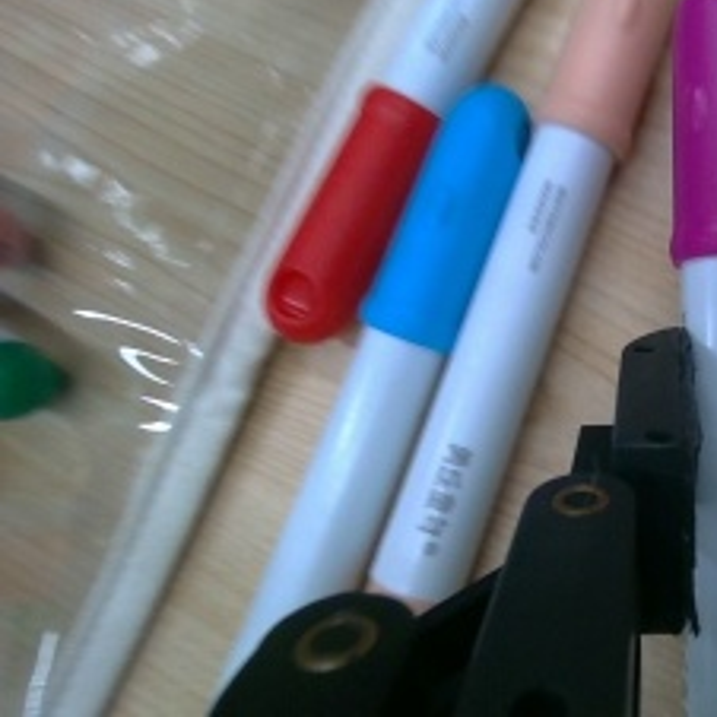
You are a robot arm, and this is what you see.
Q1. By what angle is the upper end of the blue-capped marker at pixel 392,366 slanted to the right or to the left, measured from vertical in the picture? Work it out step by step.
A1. Ends: upper 500,87; lower 269,687
Result: To the right by 21 deg.

